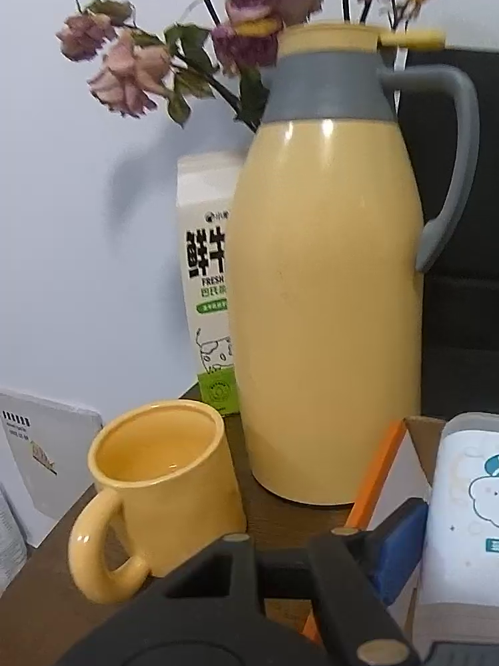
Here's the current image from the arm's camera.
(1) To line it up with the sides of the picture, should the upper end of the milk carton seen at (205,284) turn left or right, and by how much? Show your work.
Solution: Ends: upper (205,152); lower (220,416)
Result: turn it 3° right
